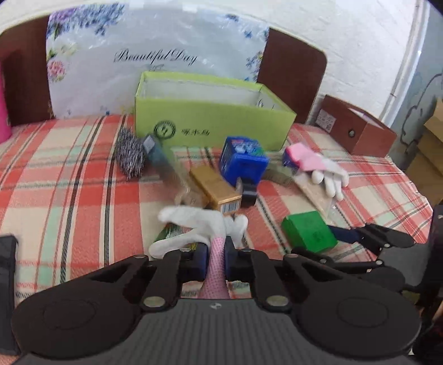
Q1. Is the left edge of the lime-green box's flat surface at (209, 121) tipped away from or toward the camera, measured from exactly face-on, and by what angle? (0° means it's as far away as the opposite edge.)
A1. Toward by 13°

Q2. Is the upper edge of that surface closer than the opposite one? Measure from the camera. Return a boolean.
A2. True

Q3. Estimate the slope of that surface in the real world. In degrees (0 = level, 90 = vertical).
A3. 88°

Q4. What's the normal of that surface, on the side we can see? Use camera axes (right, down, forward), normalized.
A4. (0.24, 0.72, -0.65)

